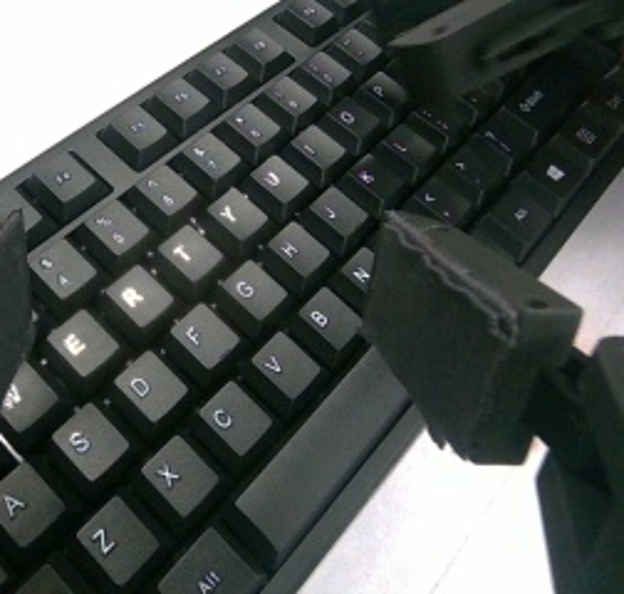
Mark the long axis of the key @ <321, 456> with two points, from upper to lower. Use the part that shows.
<394, 366> and <246, 548>
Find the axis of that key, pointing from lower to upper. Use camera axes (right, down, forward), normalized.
x=0.57, y=-0.61, z=0.55
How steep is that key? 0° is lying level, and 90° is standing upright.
1 degree
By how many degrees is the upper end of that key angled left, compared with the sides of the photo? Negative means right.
-39
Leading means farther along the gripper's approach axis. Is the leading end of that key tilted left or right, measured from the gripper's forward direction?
Right
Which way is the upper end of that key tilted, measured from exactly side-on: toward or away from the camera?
Away
